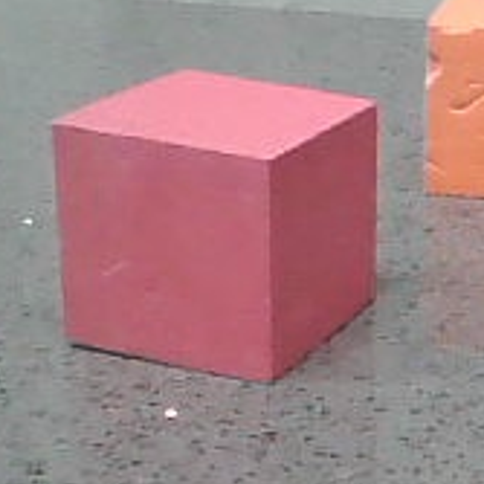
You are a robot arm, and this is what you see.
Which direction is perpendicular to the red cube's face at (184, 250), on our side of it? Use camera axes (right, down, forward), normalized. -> (-0.52, 0.33, -0.79)
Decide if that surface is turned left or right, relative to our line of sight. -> Left
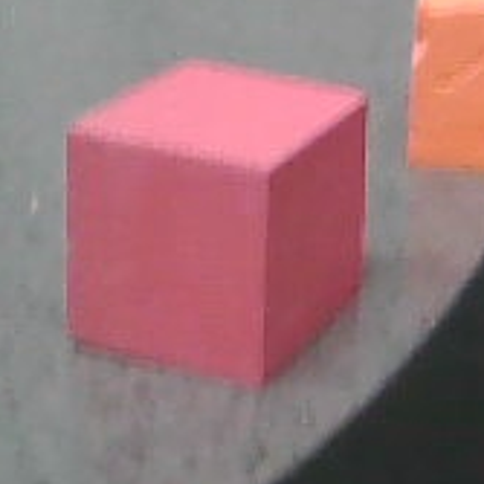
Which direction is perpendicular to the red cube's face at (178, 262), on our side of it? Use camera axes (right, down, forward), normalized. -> (-0.50, 0.37, -0.78)
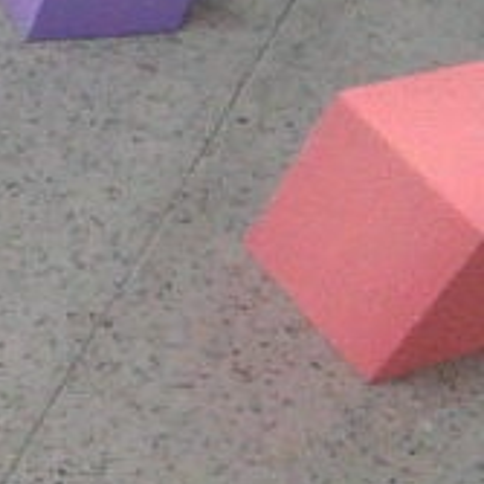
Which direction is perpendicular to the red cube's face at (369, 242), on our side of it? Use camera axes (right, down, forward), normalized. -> (-0.73, 0.16, -0.66)
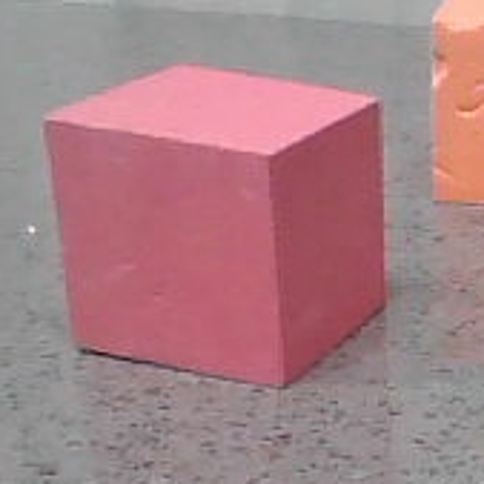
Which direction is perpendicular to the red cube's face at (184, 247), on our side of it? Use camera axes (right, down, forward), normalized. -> (-0.52, 0.32, -0.79)
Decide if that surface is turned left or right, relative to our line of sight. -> Left
